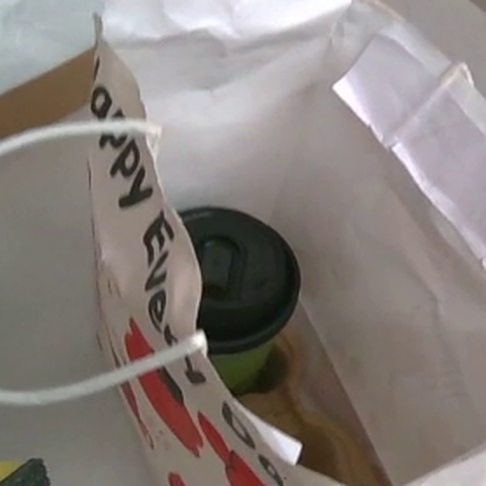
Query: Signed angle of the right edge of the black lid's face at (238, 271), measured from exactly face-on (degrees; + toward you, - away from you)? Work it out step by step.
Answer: Normal (right, down, forward): [0.09, -0.62, -0.78]
Result: -6
